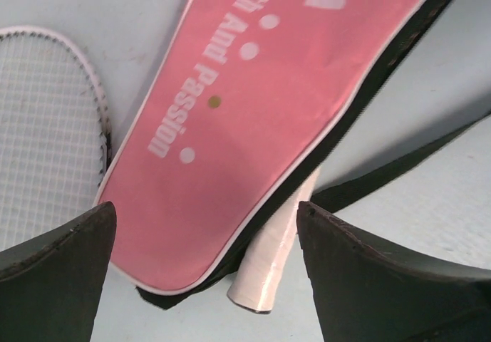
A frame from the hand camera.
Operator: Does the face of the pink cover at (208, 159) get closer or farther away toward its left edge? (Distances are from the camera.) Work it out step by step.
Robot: Normal (right, down, forward): [-0.20, -0.06, -0.98]
Result: farther away
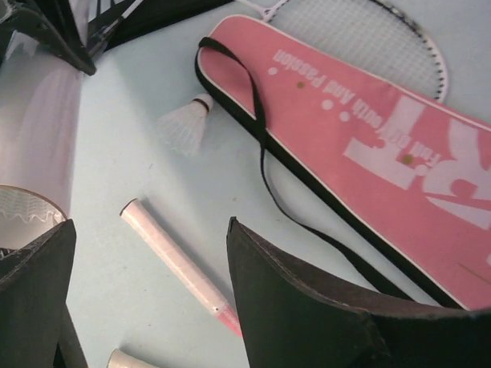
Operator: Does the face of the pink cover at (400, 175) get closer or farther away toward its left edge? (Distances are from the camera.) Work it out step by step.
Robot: Normal (right, down, forward): [0.13, -0.15, -0.98]
Result: closer
